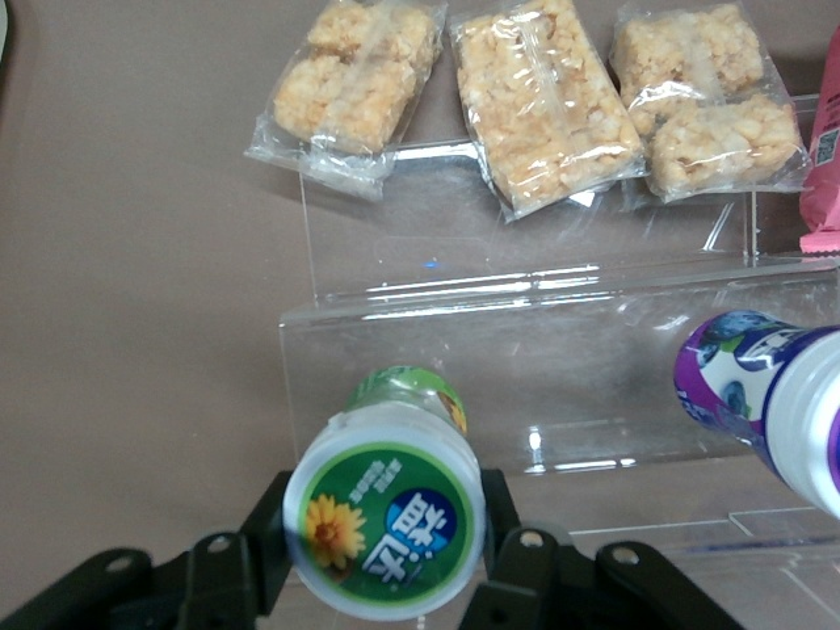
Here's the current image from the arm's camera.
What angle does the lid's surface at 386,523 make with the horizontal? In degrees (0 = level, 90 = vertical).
2°
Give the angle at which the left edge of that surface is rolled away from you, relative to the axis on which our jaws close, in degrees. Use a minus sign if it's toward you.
1
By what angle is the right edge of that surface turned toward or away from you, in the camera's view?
6° toward me
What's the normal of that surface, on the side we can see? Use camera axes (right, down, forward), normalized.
(-0.03, 0.05, -1.00)
